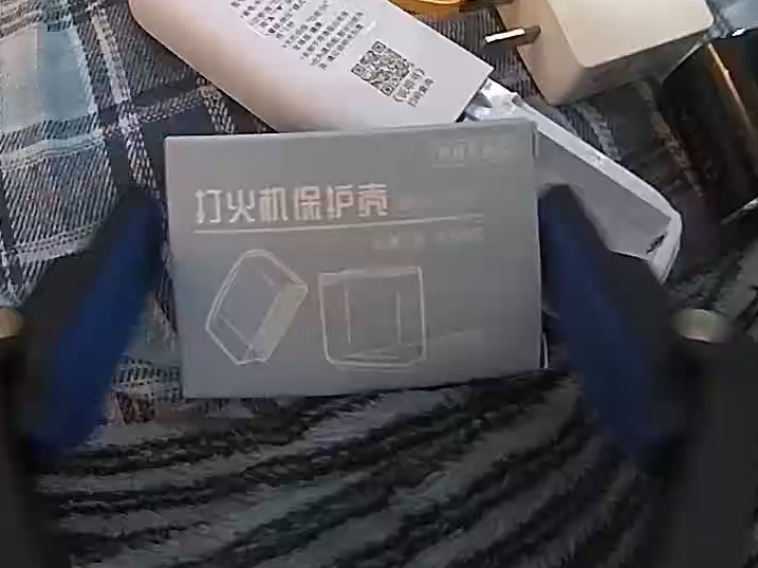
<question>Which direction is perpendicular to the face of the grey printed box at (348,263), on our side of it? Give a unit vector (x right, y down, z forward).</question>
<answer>x=0.05, y=0.13, z=-0.99</answer>
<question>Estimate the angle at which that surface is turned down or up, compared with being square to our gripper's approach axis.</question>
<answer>31 degrees up</answer>
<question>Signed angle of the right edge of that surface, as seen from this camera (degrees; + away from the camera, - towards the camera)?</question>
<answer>0</answer>
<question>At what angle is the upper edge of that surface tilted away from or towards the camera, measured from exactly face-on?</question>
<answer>6 degrees towards the camera</answer>
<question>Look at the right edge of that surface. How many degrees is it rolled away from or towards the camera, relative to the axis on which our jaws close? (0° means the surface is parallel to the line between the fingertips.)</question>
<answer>0 degrees</answer>
